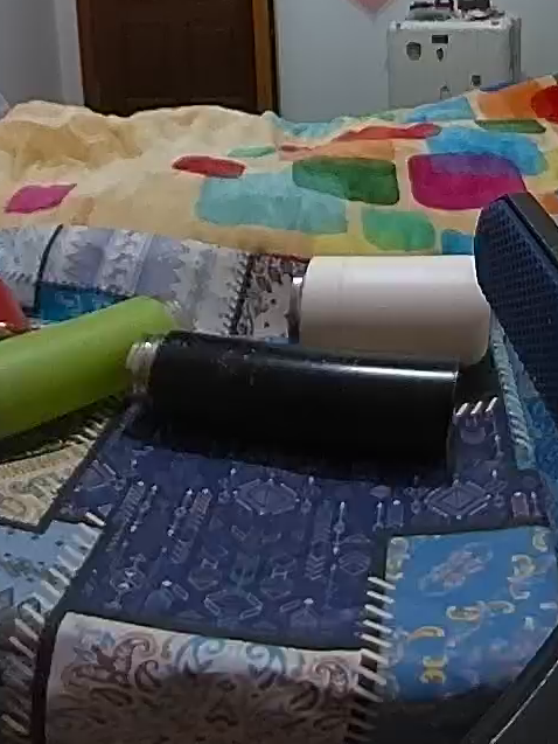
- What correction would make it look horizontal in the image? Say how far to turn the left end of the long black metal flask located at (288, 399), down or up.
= turn it 10° down
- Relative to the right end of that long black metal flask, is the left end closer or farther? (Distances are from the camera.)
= farther
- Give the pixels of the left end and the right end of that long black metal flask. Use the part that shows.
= (126, 364) and (452, 421)
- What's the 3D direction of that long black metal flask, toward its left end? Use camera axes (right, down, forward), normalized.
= [-0.96, -0.19, 0.21]
